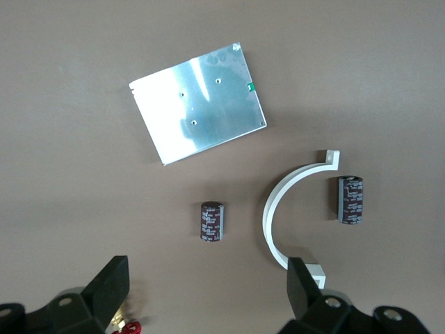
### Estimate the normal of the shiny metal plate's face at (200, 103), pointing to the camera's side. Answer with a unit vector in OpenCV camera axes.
[0.07, 0.20, -0.98]

